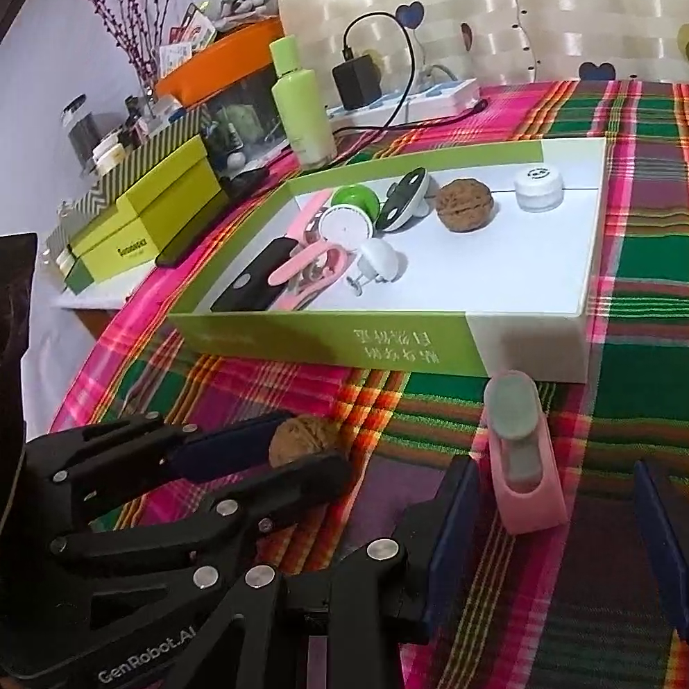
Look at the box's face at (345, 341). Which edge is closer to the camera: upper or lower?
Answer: the upper edge
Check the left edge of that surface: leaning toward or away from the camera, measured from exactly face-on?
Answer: away
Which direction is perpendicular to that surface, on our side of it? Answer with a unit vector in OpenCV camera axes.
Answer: (-0.43, 0.76, -0.49)
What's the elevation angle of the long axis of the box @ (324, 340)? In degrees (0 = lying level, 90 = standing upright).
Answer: 1 degree
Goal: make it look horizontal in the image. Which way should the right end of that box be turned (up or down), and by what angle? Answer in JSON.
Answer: {"turn": "up", "degrees": 2}
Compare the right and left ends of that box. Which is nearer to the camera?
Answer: the right end
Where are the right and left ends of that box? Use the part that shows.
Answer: (486, 346) and (166, 335)
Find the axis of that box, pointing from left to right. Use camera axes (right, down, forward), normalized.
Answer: (0.77, 0.03, -0.63)
